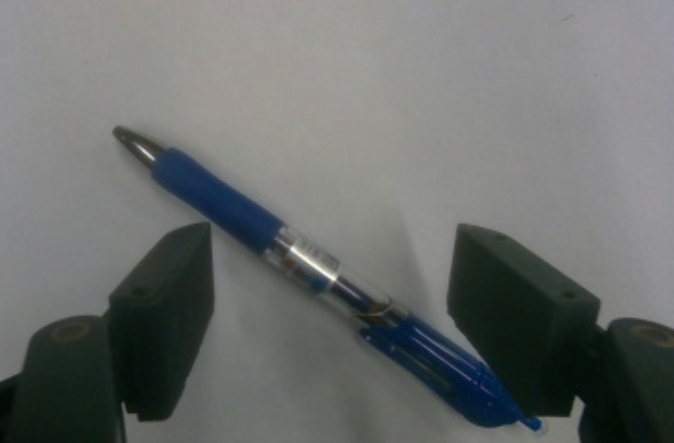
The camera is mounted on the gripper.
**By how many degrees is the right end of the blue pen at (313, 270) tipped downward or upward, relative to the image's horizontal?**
Downward by 36°

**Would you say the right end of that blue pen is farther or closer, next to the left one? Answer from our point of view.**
Farther

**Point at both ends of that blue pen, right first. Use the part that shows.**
(538, 434) and (117, 126)

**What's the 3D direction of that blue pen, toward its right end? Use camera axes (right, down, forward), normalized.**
x=0.80, y=0.59, z=0.09

